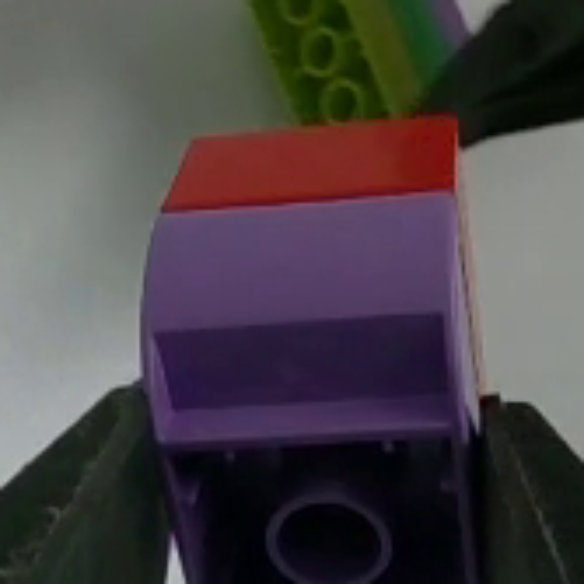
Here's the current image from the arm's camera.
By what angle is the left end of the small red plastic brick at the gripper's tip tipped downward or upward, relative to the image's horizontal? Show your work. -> Ends: left 162,180; right 459,151
Result: down by 5°
